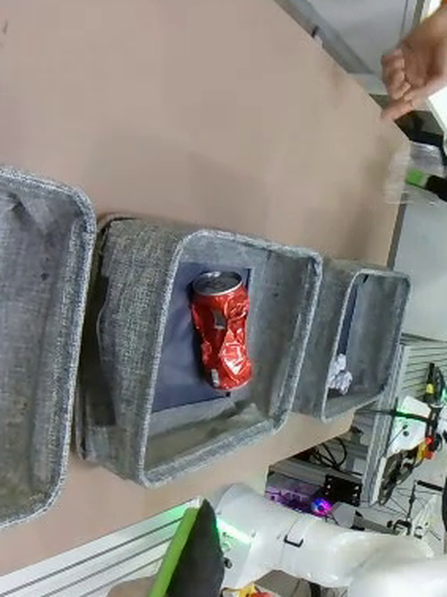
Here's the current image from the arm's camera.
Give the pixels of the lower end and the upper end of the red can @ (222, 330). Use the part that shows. (230, 389) and (215, 271)
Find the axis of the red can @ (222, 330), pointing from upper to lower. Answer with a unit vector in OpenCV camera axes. (0.11, 0.90, 0.43)
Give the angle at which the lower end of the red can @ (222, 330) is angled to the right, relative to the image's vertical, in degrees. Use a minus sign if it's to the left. 7
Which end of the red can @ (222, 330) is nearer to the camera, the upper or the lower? the upper end
